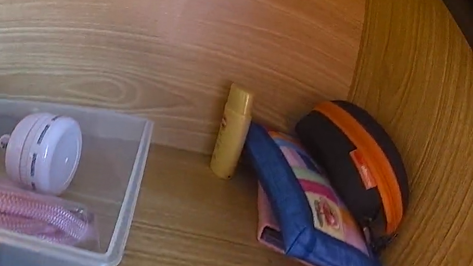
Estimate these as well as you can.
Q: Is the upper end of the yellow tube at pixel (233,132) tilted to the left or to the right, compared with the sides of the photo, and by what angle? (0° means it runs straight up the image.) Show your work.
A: Ends: upper (243,87); lower (219,178)
Result: Right by 15°
